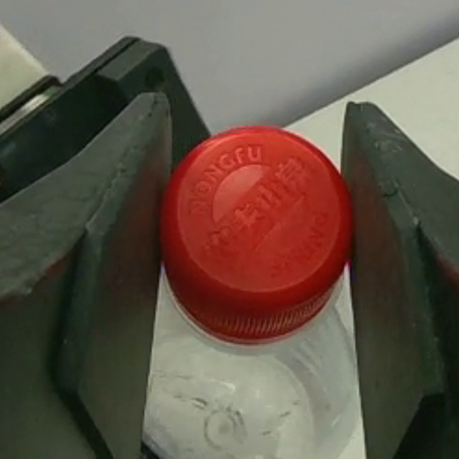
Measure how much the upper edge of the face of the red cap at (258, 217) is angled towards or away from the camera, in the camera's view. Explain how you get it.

Normal (right, down, forward): x=-0.01, y=-0.31, z=-0.95
Result: away by 19°

